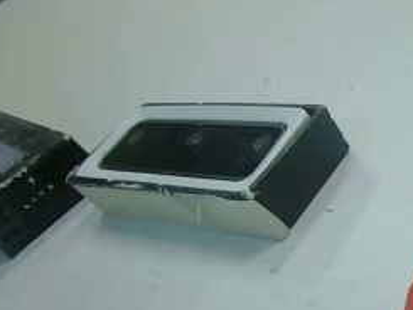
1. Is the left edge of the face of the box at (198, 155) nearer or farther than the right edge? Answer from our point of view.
Farther.
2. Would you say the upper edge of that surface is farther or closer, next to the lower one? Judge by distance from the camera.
Farther.
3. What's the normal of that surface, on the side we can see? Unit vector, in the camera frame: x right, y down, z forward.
(-0.59, -0.68, -0.44)
